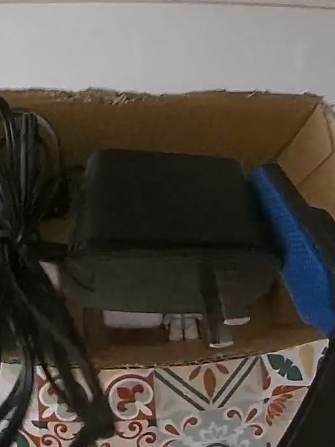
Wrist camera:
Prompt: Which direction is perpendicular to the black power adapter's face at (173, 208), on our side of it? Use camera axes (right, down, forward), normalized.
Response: (0.10, -0.62, -0.78)

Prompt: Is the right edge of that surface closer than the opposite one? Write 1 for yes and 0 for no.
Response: 0

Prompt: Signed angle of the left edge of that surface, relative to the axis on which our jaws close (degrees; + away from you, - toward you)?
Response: -1

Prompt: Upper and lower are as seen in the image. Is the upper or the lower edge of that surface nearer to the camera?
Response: Lower

